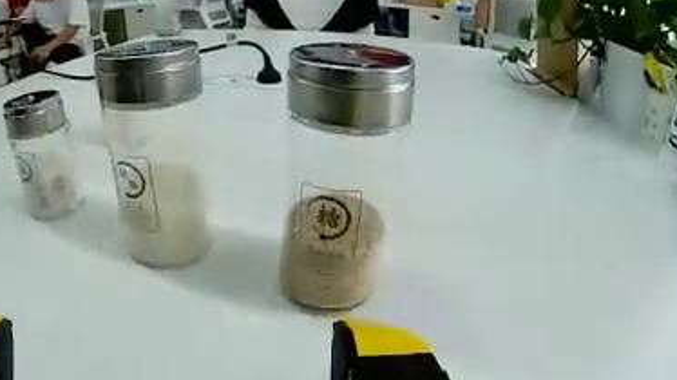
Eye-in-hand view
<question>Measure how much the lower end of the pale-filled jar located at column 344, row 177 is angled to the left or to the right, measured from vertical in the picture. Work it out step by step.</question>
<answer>Ends: lower column 322, row 310; upper column 351, row 42
Result: Left by 6 degrees</answer>
